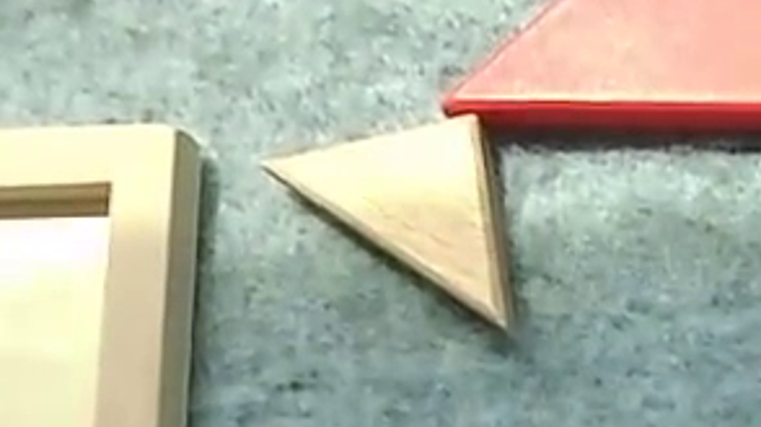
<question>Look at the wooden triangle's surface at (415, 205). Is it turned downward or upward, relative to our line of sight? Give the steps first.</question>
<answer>Normal (right, down, forward): x=-0.36, y=-0.34, z=-0.87
Result: Up.</answer>
